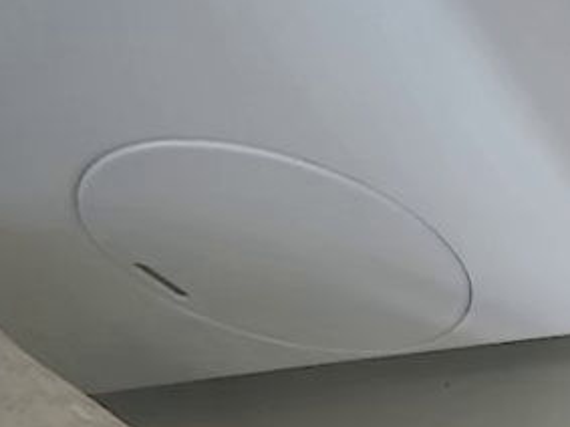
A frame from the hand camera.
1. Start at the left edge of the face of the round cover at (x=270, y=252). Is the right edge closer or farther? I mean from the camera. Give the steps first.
Normal (right, down, forward): x=-0.26, y=0.80, z=-0.54
Result: closer
